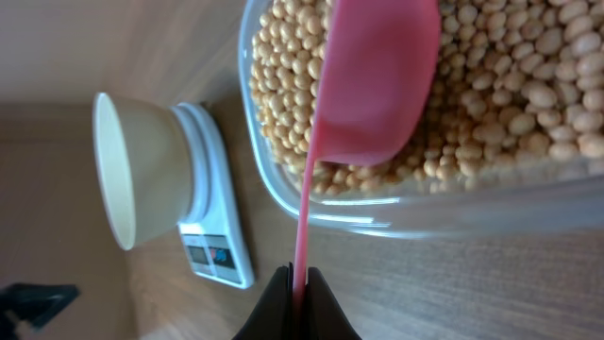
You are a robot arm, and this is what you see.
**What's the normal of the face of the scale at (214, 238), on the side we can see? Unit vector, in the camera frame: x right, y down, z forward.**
x=-0.72, y=0.23, z=-0.65

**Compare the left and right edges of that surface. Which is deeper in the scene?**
Left

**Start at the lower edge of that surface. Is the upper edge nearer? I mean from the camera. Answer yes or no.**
Yes

